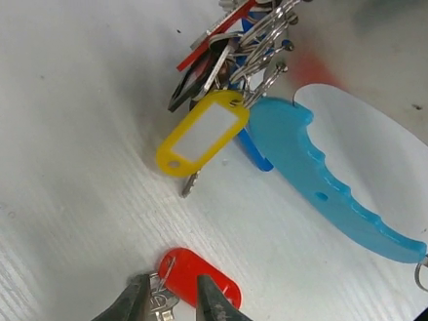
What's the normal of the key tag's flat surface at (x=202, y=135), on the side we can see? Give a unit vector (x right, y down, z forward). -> (0.05, 0.66, -0.75)
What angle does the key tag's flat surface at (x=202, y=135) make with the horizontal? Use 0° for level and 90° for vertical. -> 51°
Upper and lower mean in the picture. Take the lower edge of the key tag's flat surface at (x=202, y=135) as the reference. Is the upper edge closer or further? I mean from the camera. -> closer
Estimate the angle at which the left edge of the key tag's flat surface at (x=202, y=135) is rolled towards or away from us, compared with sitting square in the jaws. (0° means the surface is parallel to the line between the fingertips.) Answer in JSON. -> {"direction": "away", "degrees": 2}
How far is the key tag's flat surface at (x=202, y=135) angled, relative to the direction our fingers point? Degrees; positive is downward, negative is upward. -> 2
